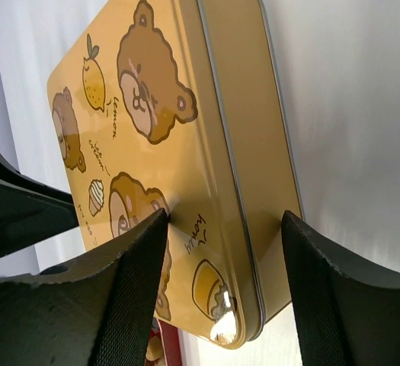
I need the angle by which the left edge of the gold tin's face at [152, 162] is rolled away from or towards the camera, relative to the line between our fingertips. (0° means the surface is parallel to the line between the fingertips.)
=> Away by 43°
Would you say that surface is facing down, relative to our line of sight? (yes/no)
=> Yes
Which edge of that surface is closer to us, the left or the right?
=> Right
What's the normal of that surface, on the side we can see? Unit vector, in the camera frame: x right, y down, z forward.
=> (-0.74, 0.23, -0.63)
